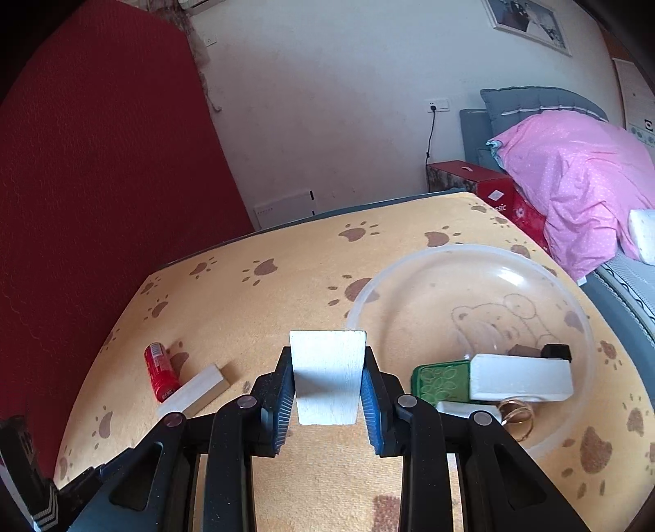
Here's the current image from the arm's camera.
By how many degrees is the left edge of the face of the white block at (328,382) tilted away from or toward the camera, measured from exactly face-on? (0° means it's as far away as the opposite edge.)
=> away from the camera by 1 deg
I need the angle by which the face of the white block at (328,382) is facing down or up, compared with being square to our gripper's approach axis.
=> down by 2 deg
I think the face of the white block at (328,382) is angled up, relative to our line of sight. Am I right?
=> no
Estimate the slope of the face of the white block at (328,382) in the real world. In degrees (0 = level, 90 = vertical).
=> 68 deg
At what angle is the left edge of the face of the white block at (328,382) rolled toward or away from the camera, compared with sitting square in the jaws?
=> 0 deg
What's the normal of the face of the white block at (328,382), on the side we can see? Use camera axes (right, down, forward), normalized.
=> [-0.01, 0.20, -0.98]
